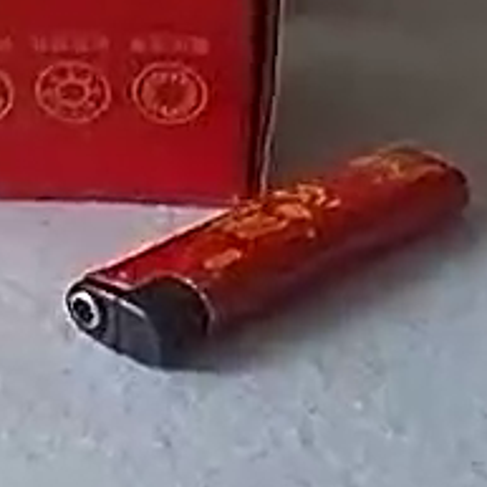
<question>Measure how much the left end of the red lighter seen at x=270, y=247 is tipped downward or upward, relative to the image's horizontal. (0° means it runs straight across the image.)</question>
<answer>down by 25°</answer>
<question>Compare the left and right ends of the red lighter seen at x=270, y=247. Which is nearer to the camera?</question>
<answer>left</answer>
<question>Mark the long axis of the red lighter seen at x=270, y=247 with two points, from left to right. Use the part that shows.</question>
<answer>x=83, y=338 and x=459, y=166</answer>
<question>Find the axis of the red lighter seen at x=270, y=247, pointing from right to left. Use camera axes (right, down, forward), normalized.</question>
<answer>[-0.68, 0.34, -0.65]</answer>
